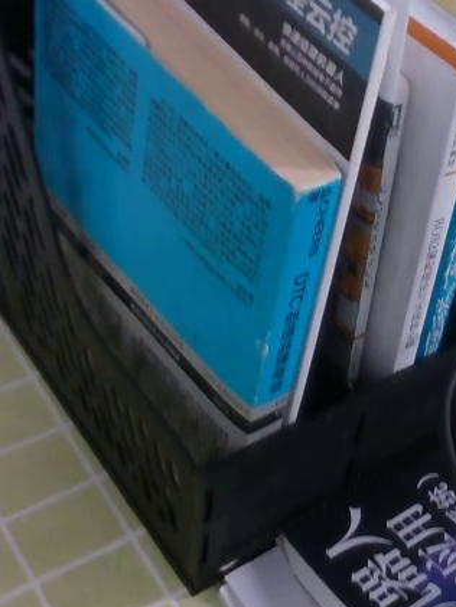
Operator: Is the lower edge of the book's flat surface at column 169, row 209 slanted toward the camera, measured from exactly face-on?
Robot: no
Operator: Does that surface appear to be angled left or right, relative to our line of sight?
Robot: left
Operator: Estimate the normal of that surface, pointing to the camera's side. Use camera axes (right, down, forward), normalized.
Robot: [-0.83, 0.31, -0.47]
